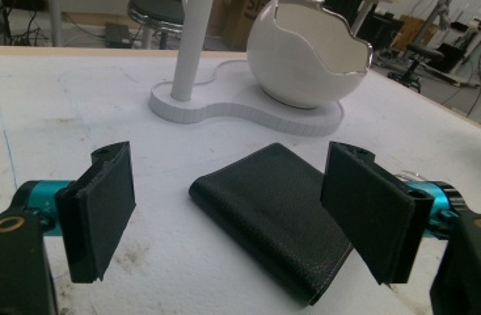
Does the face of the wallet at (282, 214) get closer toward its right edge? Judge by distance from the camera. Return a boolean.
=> false
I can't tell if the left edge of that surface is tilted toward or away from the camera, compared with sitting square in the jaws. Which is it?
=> toward the camera
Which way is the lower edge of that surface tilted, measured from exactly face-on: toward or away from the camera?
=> toward the camera
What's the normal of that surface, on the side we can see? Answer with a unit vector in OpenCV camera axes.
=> x=0.30, y=-0.76, z=-0.57
